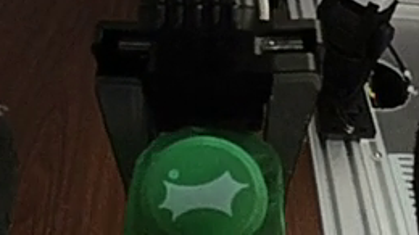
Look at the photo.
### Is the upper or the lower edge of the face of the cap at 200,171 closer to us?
Upper

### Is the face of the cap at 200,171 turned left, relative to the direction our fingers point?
Yep

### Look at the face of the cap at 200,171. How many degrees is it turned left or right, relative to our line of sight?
Left by 8°

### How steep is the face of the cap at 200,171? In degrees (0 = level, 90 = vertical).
52°

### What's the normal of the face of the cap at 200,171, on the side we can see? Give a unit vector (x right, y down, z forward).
[-0.12, 0.14, -0.98]

